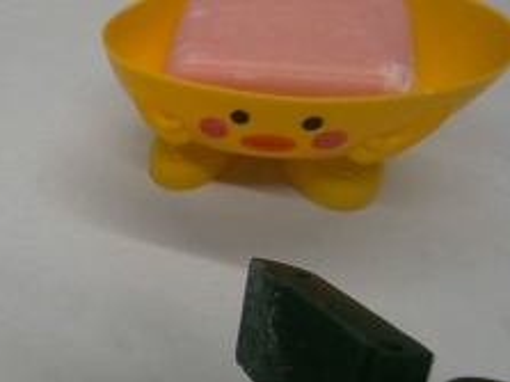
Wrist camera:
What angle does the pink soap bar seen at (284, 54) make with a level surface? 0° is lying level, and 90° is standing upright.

2 deg

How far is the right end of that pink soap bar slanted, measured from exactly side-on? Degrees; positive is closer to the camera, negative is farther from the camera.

-3

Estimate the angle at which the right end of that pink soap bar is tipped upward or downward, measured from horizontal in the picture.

4 deg down

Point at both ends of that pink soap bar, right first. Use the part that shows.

(419, 64) and (168, 46)

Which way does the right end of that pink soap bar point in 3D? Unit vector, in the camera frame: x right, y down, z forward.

(0.98, 0.18, 0.05)

